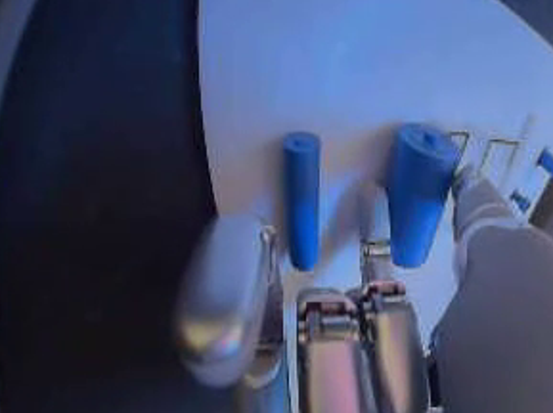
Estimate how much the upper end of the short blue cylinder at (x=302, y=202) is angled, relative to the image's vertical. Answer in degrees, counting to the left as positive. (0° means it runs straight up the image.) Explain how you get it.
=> Ends: upper (x=301, y=132); lower (x=306, y=270)
Result: 2
